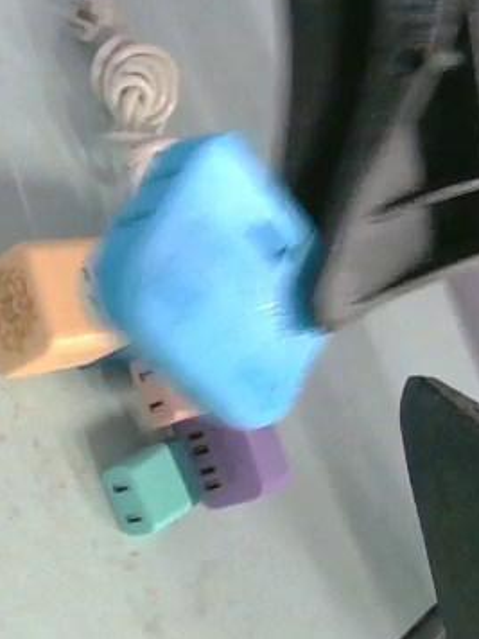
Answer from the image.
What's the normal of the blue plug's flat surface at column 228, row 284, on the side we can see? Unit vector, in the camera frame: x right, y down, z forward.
(0.63, 0.10, -0.77)
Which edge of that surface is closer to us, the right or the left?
left
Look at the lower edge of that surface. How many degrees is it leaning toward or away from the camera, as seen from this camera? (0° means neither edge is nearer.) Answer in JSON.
{"direction": "away", "degrees": 4}
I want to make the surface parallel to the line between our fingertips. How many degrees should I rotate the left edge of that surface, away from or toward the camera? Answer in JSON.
{"turn": "away", "degrees": 35}
